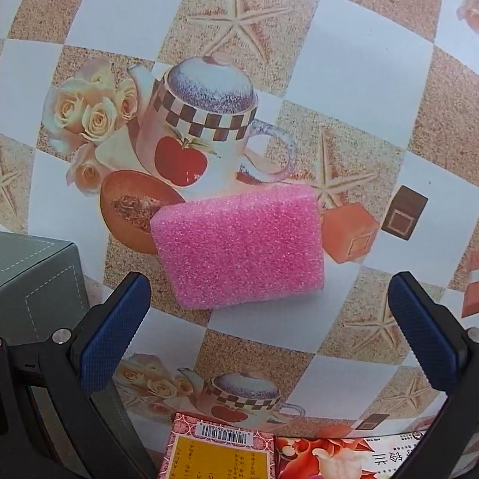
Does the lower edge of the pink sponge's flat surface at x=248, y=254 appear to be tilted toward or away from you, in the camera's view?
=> away
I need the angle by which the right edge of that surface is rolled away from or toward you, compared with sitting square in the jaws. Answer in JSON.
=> {"direction": "away", "degrees": 2}
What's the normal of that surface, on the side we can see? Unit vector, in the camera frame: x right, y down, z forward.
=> x=-0.05, y=0.37, z=-0.93
